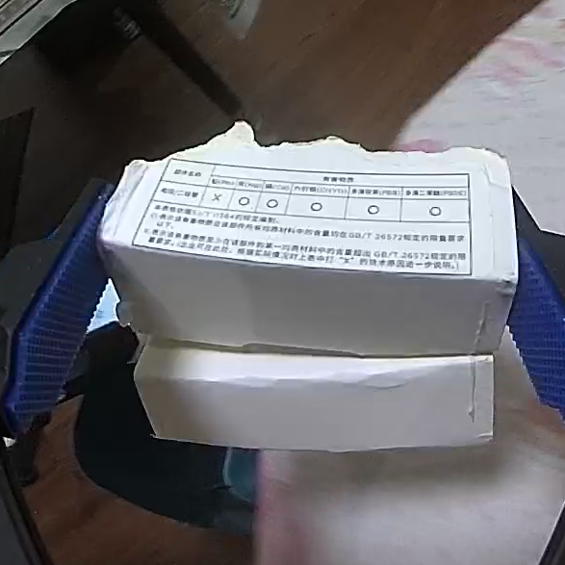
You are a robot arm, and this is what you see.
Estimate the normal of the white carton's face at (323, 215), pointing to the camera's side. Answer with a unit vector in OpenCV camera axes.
[-0.08, -0.59, -0.80]

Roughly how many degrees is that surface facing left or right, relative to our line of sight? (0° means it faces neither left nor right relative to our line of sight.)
3 deg left

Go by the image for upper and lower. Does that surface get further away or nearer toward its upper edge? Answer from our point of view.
further away

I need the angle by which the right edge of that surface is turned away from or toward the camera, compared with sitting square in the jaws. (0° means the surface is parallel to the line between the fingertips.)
4 deg toward the camera

